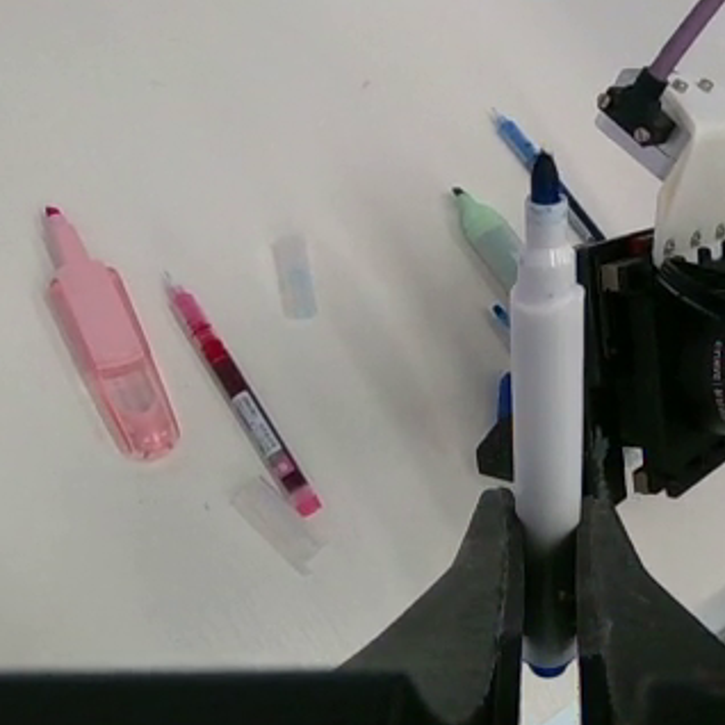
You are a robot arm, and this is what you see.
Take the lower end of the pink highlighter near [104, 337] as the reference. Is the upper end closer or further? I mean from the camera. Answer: Further.
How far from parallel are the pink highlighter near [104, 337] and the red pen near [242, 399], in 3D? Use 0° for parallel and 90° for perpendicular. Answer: 6 degrees.
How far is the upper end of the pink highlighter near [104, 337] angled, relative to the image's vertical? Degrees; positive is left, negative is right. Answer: 23
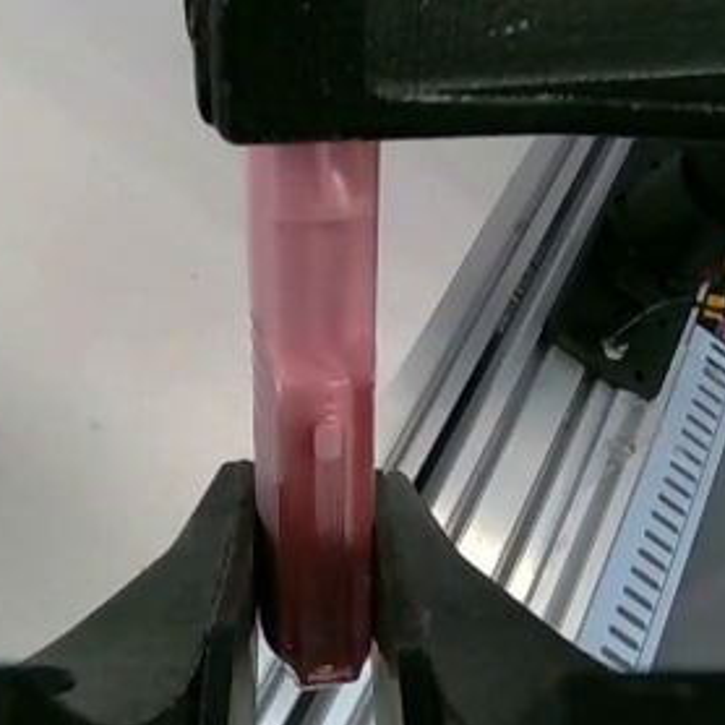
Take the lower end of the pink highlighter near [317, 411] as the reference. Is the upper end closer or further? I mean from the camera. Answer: Closer.
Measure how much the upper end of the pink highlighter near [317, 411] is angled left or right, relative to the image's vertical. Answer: 1 degree left.
